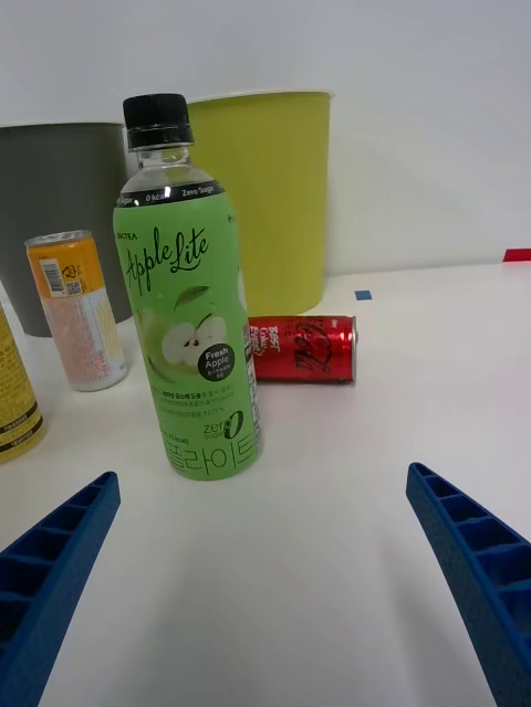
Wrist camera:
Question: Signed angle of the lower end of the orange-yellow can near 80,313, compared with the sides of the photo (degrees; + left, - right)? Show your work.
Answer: Ends: lower 100,388; upper 58,233
Result: -15

